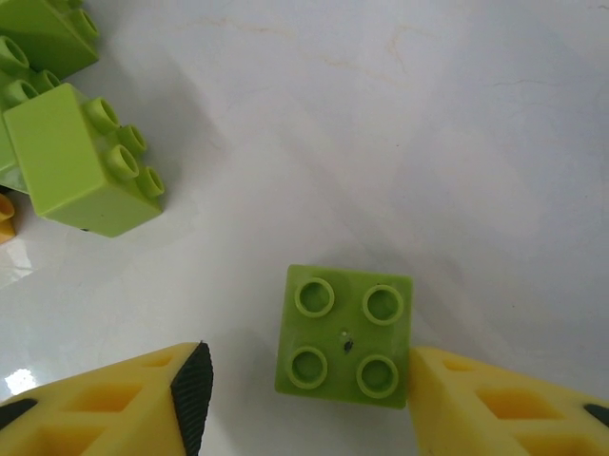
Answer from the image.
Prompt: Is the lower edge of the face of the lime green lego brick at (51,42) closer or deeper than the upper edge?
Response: deeper

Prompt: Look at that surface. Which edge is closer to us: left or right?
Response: left

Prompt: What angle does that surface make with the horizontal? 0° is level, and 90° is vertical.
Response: 90 deg

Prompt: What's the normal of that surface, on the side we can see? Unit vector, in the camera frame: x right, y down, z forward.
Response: x=0.48, y=0.85, z=-0.21

